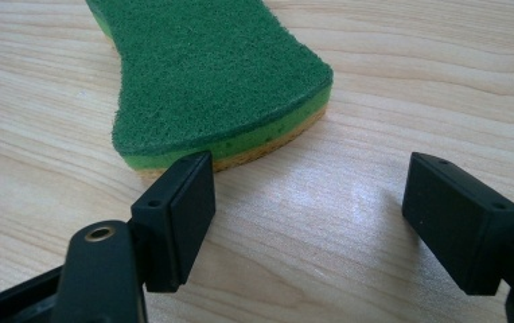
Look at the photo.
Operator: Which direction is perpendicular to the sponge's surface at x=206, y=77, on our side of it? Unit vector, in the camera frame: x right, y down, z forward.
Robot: x=-0.08, y=-0.44, z=-0.89
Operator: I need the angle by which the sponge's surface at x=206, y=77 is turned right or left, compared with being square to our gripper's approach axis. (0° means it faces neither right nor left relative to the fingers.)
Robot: 0 degrees.
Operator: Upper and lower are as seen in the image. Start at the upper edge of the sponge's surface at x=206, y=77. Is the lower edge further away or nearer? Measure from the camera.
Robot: Nearer.
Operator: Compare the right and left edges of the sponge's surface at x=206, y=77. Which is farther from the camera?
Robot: Left.
